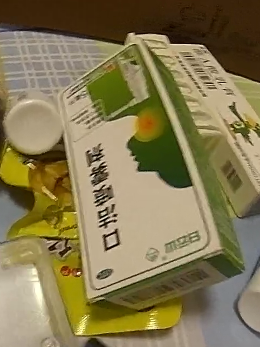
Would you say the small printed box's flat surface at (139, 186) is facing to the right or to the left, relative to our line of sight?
to the left
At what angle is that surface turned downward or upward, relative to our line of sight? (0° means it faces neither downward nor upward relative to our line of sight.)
27° upward
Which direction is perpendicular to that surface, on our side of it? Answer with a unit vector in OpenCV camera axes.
[-0.50, -0.42, -0.76]
